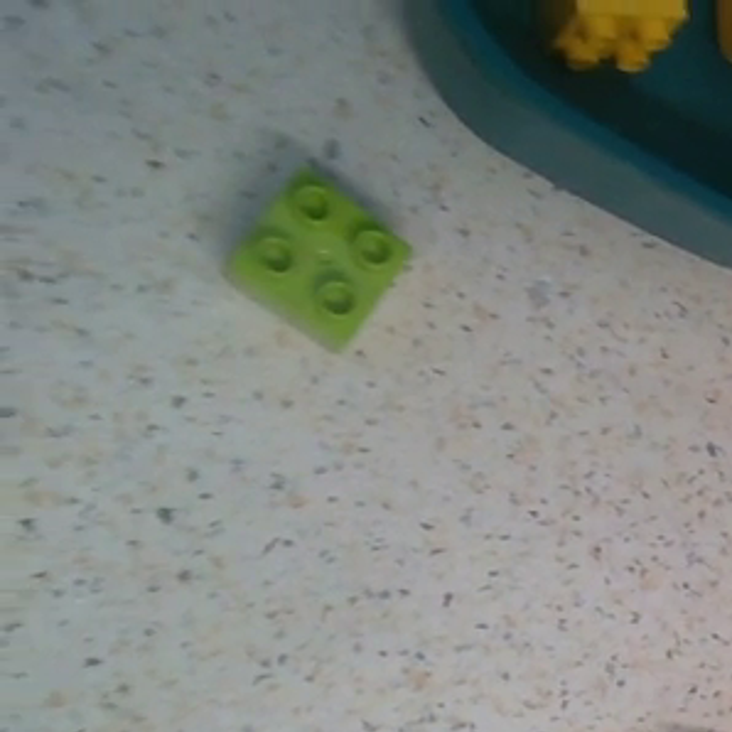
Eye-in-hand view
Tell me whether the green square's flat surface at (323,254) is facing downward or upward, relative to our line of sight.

Up.

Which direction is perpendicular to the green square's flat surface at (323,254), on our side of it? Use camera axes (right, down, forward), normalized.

(0.12, -0.12, -0.99)

